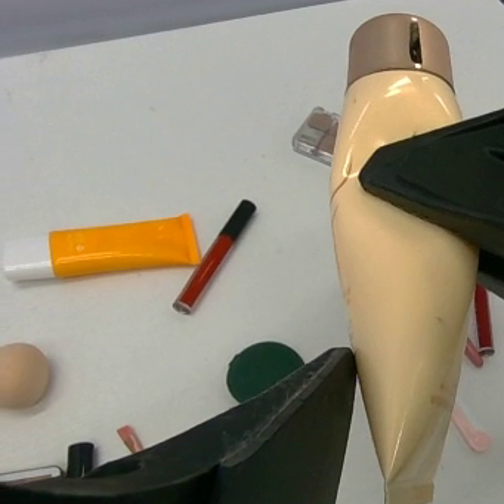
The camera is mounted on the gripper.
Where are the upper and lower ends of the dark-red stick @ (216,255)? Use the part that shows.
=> (251,201) and (180,311)
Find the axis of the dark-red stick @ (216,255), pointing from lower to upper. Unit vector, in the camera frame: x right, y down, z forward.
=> (0.45, -0.77, 0.46)
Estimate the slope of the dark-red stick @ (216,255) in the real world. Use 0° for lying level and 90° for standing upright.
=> 2 deg.
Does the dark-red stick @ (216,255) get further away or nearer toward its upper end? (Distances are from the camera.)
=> Further away.
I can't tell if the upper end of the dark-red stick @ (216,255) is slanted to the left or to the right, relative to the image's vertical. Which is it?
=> To the right.
